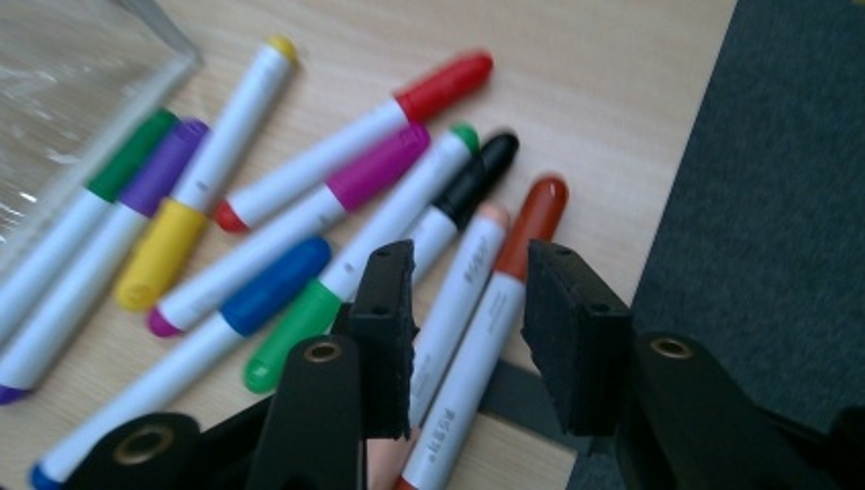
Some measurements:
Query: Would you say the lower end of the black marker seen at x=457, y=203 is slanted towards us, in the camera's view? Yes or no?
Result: yes
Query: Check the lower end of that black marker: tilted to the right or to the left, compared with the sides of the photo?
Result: left
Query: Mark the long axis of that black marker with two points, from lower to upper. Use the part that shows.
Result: x=403, y=269 and x=513, y=134
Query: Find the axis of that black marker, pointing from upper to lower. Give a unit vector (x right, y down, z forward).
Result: [-0.62, 0.77, -0.13]
